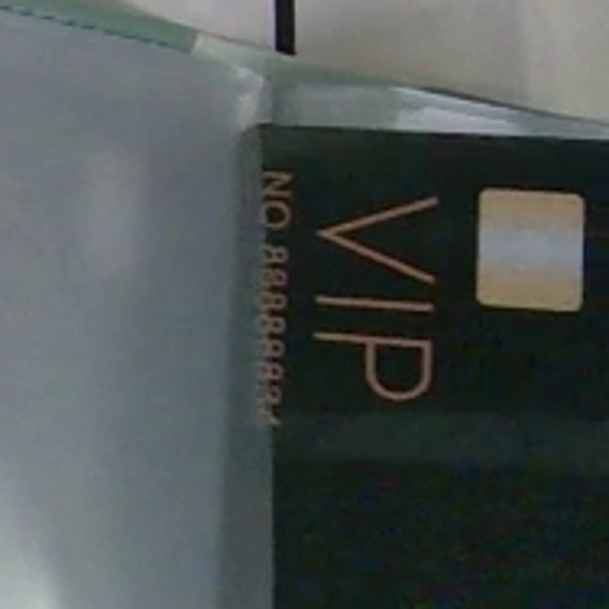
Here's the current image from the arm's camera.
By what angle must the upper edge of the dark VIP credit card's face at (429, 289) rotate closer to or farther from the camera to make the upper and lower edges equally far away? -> turn it 3° closer to the camera
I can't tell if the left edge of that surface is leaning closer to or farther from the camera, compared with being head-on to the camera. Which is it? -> closer
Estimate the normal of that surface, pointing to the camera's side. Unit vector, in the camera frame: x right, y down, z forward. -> x=0.22, y=-0.05, z=-0.97
